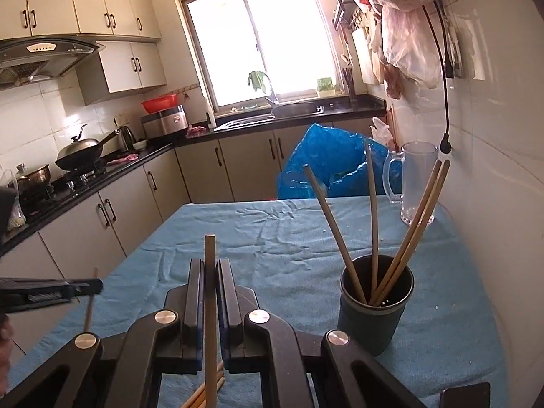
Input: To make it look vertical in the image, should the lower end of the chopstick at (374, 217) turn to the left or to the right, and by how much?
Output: turn it left by 3 deg
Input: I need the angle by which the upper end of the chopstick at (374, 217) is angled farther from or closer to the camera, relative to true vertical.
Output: farther by 24 deg
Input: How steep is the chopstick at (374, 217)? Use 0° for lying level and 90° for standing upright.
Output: 65 deg
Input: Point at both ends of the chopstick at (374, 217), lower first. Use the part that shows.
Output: (373, 295) and (365, 139)
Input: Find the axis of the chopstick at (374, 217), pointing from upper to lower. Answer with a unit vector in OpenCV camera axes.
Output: x=0.09, y=1.00, z=0.02
